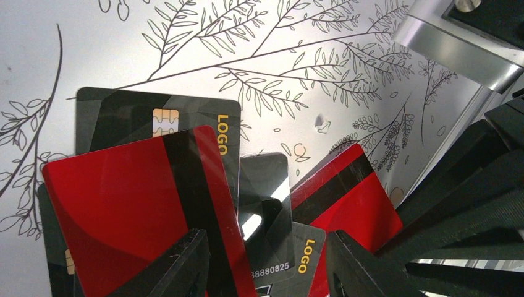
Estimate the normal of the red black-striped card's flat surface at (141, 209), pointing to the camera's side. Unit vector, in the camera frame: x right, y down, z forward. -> (0.41, 0.00, -0.91)
